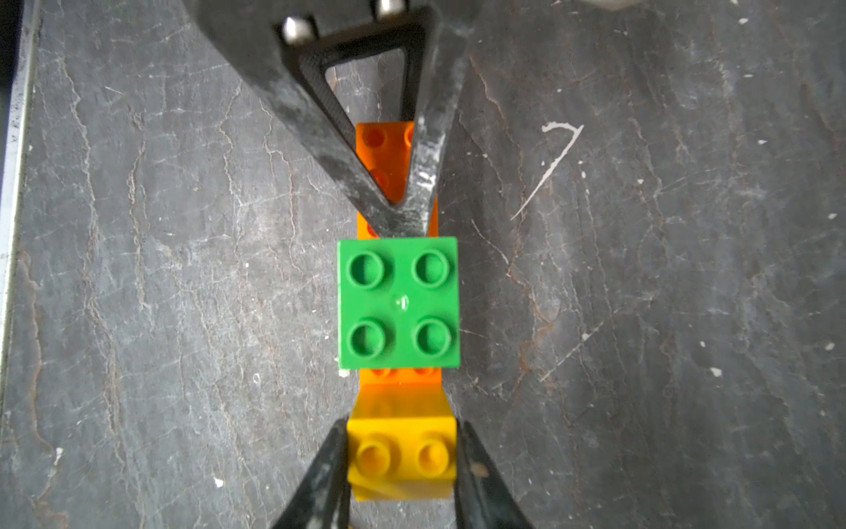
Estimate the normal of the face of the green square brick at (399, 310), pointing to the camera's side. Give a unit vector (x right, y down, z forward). x=0.11, y=-0.03, z=-0.99
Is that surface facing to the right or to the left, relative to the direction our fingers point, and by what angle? To the right by 4 deg
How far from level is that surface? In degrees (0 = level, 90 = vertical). 3 deg
